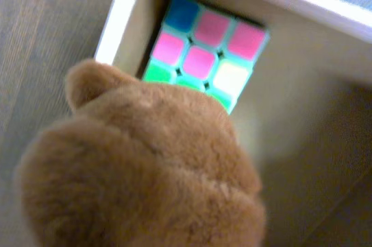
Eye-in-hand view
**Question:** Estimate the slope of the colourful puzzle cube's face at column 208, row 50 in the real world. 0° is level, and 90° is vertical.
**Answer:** 2°

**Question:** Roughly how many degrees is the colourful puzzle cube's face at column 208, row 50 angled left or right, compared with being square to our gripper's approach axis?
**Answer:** left by 15°

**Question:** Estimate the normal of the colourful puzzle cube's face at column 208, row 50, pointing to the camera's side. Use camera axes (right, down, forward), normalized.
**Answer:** x=-0.10, y=0.20, z=-0.97

